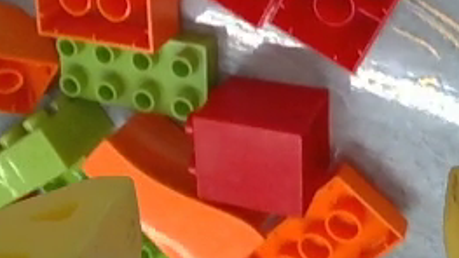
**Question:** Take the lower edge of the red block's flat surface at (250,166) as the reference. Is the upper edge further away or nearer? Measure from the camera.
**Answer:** Nearer.

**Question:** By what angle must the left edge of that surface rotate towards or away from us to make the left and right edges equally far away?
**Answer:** Turn it 25° towards us.

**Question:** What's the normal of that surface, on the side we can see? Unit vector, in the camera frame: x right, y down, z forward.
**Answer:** x=-0.39, y=0.45, z=-0.81

